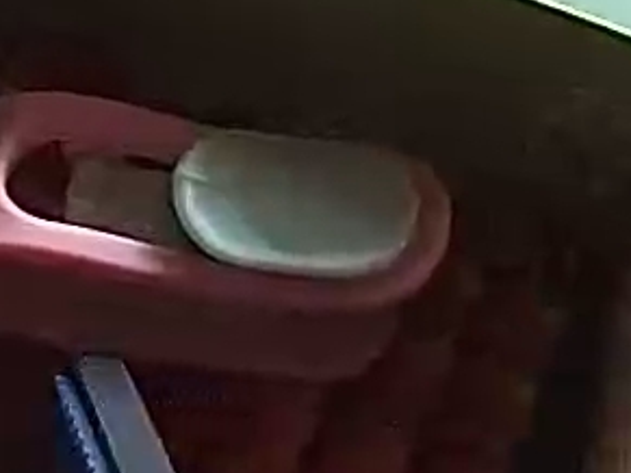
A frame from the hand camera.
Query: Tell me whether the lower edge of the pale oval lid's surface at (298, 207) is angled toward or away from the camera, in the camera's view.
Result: Toward.
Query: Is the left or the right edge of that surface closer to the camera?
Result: Left.
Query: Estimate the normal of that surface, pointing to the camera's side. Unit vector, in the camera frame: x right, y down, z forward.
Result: [0.21, -0.52, -0.83]
